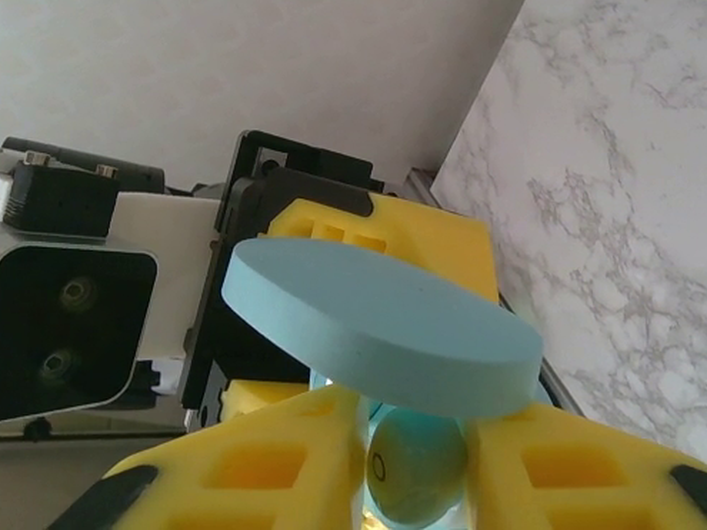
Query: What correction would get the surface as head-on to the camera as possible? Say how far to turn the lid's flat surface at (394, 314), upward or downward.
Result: turn it 67 degrees downward
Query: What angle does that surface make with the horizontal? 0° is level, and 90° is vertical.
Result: 86 degrees
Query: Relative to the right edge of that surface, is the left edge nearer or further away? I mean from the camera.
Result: nearer
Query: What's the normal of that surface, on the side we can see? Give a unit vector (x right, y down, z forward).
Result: (0.20, -0.93, -0.31)
